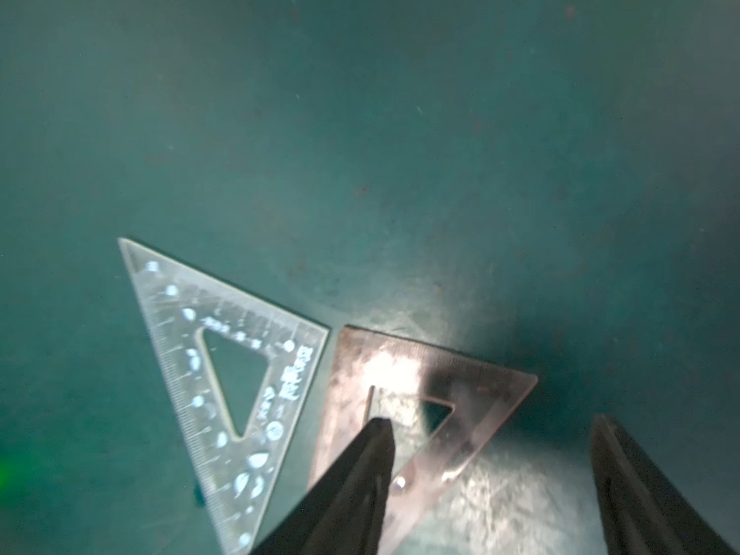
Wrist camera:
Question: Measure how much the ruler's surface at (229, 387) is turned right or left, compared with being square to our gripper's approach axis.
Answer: 6 degrees left

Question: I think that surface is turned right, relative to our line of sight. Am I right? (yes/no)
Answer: no

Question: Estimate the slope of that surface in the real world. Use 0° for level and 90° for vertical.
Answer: 0 degrees

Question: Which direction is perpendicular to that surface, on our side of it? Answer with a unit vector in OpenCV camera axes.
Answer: [-0.40, 0.01, -0.92]

